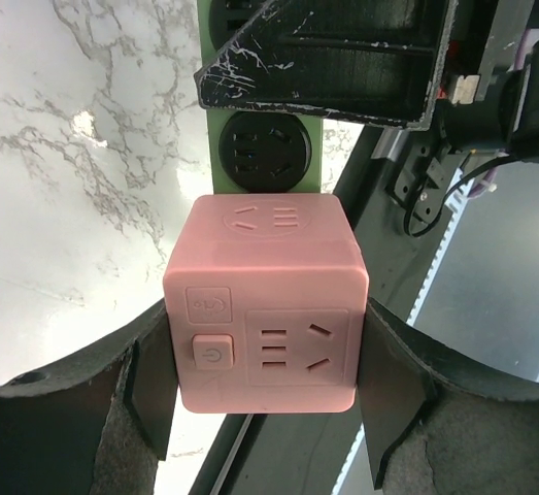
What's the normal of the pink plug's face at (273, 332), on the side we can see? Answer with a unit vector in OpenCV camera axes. (0.00, 0.36, -0.93)
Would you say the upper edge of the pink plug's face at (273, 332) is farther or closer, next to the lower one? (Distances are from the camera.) Closer
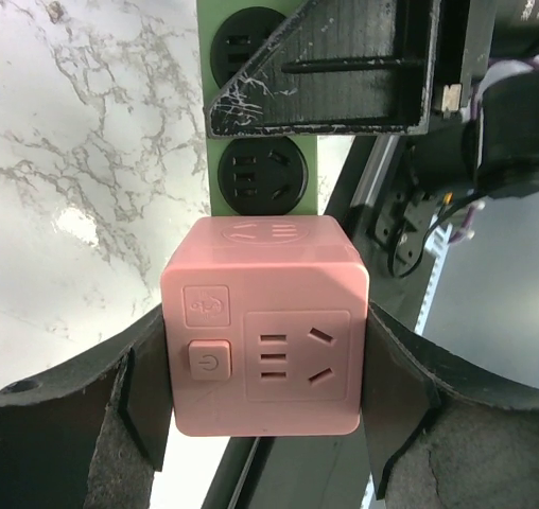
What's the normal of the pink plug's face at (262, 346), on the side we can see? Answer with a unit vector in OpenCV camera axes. (0.01, 0.23, -0.97)
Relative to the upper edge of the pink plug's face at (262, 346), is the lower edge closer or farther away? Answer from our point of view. Farther away
